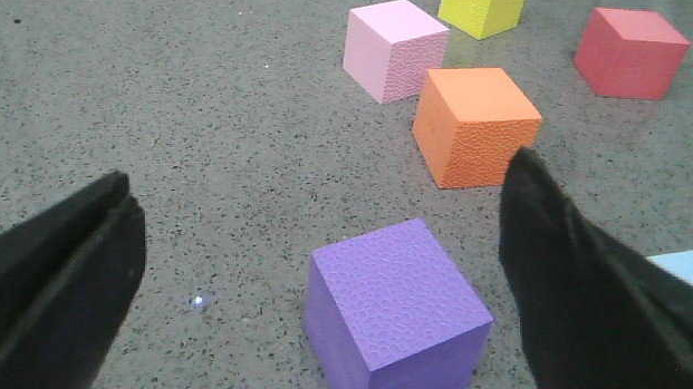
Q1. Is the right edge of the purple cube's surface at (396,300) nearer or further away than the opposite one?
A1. Further away.

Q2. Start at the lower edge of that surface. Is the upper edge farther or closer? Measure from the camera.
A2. Farther.

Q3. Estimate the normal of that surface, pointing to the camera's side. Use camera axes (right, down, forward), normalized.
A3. (0.11, -0.70, -0.71)

